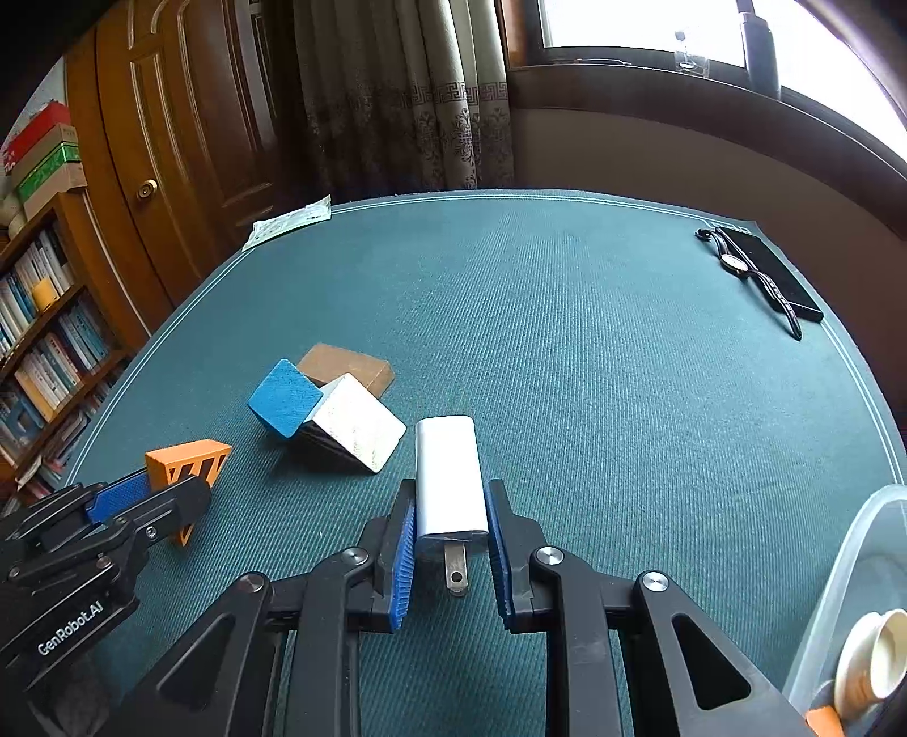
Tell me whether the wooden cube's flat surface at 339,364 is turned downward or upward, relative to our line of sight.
up
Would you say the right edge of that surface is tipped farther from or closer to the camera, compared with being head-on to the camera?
closer
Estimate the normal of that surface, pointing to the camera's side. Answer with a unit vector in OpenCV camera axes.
(-0.14, -0.68, -0.72)
